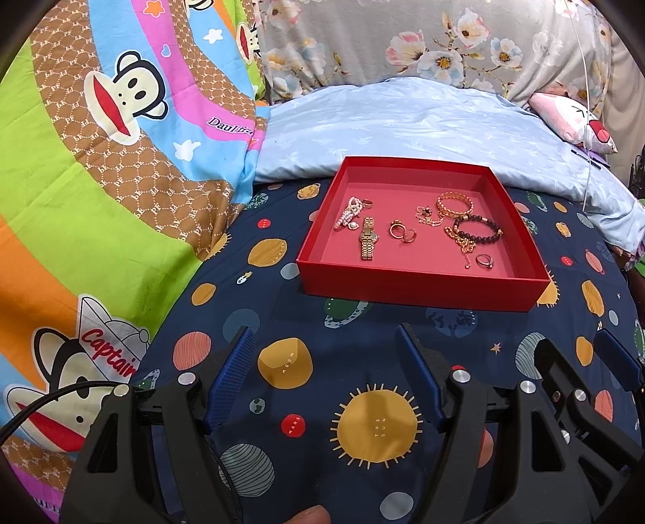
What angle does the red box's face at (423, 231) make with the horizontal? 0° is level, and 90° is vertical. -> 1°.
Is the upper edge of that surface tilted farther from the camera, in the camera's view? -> Yes.
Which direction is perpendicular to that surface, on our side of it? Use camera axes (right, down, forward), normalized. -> x=-0.14, y=-0.68, z=-0.72
